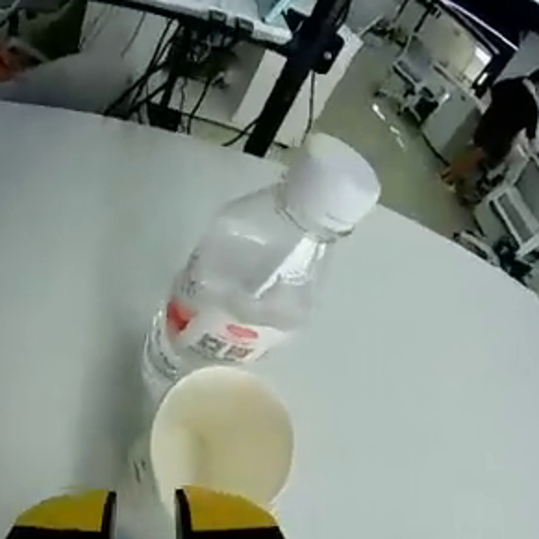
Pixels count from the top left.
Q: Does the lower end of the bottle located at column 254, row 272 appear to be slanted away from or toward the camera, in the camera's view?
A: Away.
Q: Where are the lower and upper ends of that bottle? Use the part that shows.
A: column 143, row 386 and column 359, row 154
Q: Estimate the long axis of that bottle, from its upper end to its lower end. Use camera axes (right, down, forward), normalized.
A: (-0.59, 0.61, 0.53)
